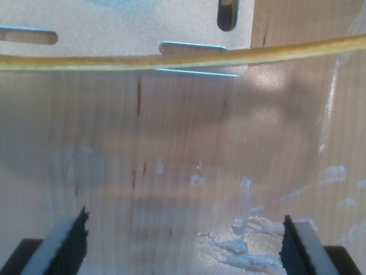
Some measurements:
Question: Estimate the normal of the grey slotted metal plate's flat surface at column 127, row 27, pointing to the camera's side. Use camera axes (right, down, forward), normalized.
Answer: x=0.02, y=0.15, z=-0.99

